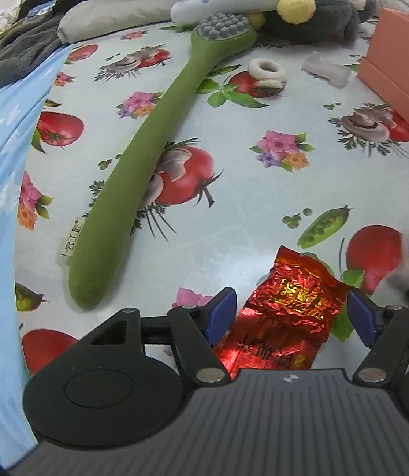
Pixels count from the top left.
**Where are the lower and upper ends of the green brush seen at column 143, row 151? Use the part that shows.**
column 84, row 308 and column 241, row 14

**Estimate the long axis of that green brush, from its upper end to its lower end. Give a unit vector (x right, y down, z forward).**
x=-0.21, y=0.88, z=-0.43

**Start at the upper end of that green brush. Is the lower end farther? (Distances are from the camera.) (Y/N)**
N

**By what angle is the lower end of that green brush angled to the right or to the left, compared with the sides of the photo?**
Left by 28 degrees

